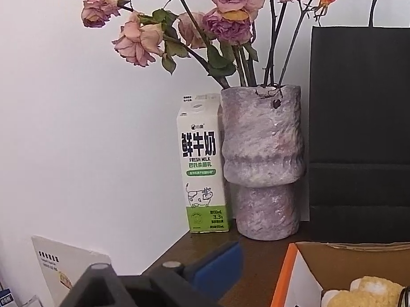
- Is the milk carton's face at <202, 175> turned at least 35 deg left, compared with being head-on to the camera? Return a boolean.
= False
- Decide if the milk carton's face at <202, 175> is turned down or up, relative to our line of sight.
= Down.
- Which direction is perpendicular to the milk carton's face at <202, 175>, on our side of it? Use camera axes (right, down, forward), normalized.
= [-0.23, 0.17, -0.96]
